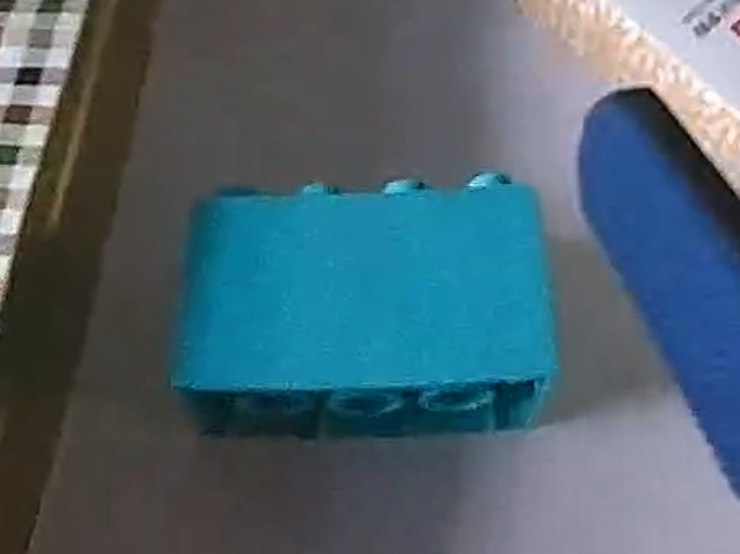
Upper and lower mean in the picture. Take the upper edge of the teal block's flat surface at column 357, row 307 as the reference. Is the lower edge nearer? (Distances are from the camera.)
Yes
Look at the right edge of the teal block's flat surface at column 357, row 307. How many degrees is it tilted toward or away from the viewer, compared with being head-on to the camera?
0°
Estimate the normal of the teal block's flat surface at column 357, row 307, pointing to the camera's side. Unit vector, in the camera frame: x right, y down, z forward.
[0.01, -0.42, -0.91]
